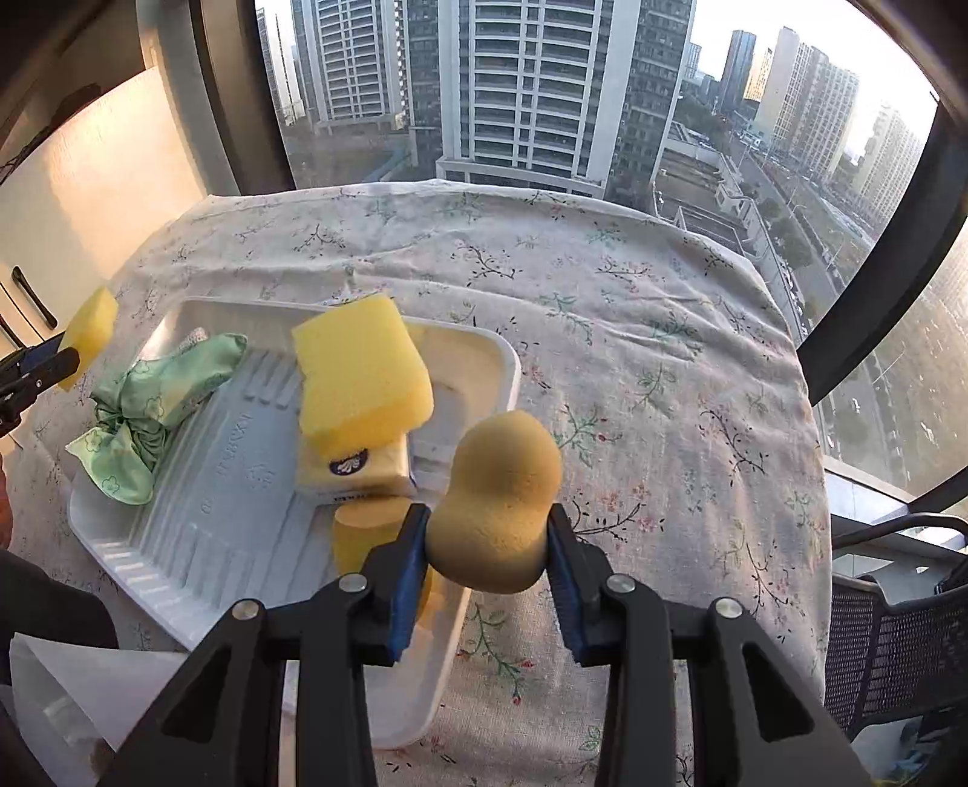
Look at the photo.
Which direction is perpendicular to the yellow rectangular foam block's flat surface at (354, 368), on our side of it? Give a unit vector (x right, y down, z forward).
x=0.04, y=-0.54, z=-0.84
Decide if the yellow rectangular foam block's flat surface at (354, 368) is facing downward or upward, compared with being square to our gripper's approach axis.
Upward.
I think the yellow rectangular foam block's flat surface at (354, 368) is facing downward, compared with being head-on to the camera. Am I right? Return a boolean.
False
